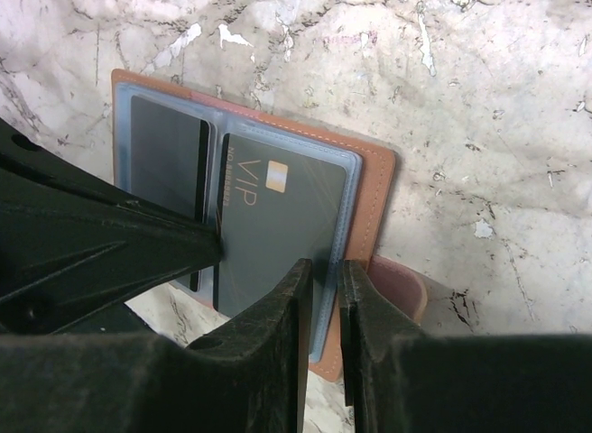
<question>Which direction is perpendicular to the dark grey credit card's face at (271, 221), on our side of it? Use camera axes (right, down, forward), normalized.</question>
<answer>[-0.57, 0.22, -0.79]</answer>
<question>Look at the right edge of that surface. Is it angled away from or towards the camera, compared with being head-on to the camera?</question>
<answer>Towards.</answer>
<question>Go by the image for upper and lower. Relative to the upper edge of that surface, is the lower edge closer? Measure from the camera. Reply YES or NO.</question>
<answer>NO</answer>
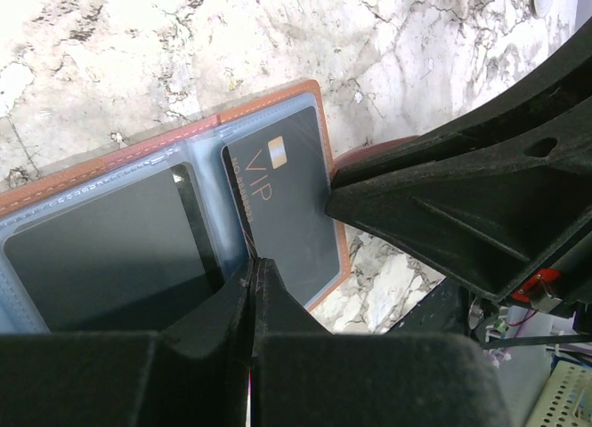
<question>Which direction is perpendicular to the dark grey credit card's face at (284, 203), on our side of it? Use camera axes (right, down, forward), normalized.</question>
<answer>[0.73, 0.13, -0.67]</answer>
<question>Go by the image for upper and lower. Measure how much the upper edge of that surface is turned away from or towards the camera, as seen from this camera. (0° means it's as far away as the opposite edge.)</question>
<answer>Towards by 9 degrees.</answer>
